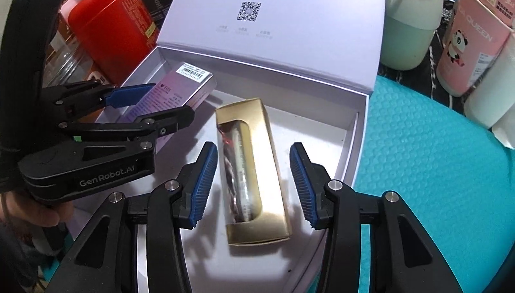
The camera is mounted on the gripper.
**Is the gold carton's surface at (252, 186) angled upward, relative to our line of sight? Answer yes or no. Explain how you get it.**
Normal (right, down, forward): x=-0.20, y=-0.36, z=-0.91
Result: Yes.

